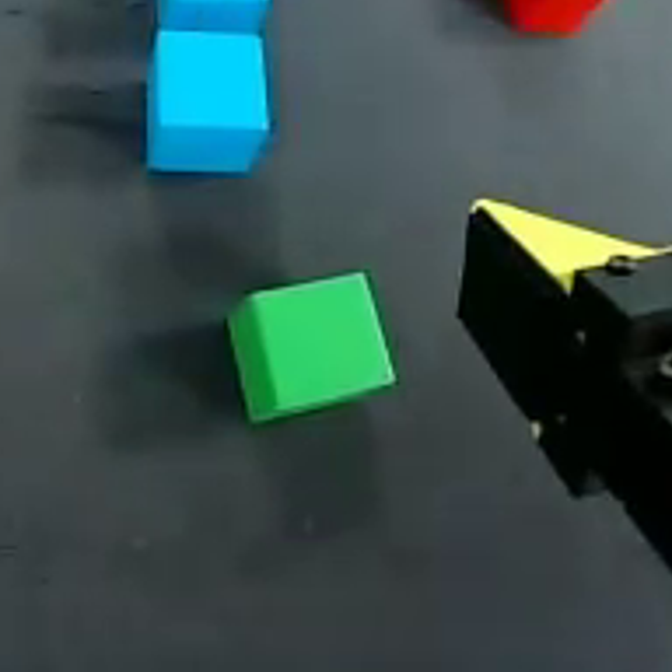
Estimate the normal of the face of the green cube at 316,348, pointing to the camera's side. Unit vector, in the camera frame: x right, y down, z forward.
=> x=0.31, y=-0.20, z=-0.93
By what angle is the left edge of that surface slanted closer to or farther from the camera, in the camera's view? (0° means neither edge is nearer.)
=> 17° closer
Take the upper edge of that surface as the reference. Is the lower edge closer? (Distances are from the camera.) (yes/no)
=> Yes
